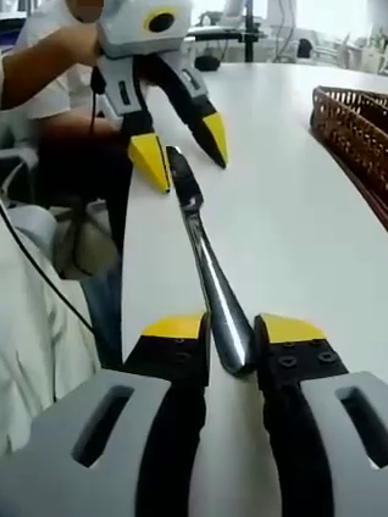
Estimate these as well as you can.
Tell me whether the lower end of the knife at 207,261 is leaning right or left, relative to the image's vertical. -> right
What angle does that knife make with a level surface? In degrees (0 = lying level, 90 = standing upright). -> 2°
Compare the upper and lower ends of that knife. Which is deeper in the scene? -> upper
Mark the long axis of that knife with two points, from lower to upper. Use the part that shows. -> 246,373 and 173,145
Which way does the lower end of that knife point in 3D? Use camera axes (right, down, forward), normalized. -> (0.20, 0.75, -0.63)
